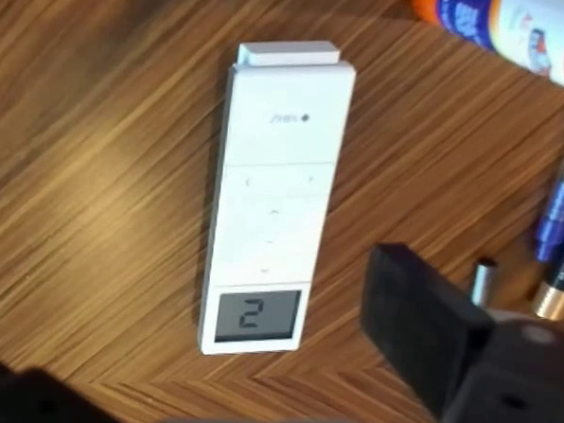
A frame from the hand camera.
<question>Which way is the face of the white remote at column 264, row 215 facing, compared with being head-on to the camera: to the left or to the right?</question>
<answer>right</answer>
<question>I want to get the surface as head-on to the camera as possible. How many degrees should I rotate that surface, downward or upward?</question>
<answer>turn it 33 deg up</answer>
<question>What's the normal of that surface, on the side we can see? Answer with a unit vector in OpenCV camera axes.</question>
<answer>(0.26, 0.53, -0.81)</answer>
